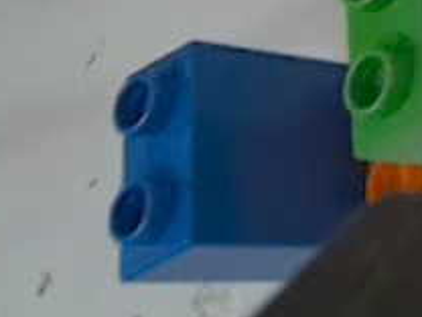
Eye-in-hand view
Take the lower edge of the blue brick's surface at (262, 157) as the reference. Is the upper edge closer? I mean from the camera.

no

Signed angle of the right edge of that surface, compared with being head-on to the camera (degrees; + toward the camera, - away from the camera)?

-37

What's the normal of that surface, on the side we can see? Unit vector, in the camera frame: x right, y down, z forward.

[0.56, -0.29, -0.78]

